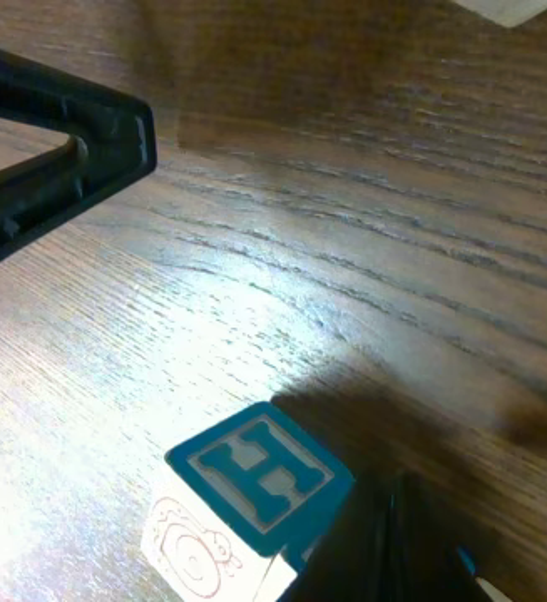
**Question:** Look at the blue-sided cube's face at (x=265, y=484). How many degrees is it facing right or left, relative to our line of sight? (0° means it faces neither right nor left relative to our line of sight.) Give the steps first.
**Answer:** Normal (right, down, forward): (0.15, -0.84, -0.52)
Result: 9° right

